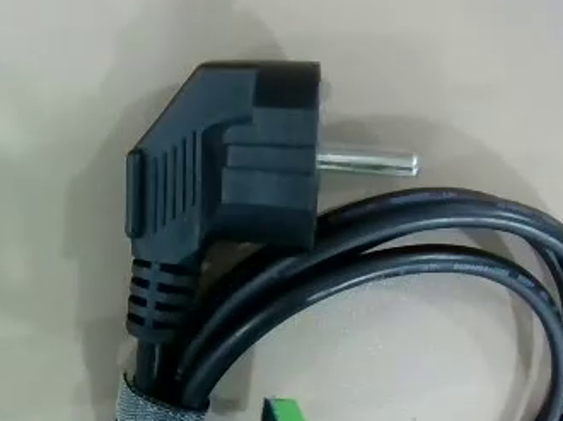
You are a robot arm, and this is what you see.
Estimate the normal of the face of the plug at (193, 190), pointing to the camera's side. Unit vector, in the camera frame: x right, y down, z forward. x=-0.11, y=0.28, z=-0.96
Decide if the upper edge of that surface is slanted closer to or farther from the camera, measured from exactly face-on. closer
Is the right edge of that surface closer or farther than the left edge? closer
